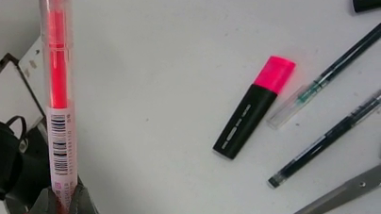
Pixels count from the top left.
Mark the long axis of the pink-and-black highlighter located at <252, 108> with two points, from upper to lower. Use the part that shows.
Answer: <285, 58> and <220, 154>
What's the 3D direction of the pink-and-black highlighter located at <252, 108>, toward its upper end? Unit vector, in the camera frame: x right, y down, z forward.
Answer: x=0.53, y=-0.84, z=0.10
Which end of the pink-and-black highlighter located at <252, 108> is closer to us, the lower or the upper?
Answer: the lower end
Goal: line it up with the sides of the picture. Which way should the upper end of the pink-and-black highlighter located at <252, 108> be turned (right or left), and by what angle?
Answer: turn it left by 34 degrees
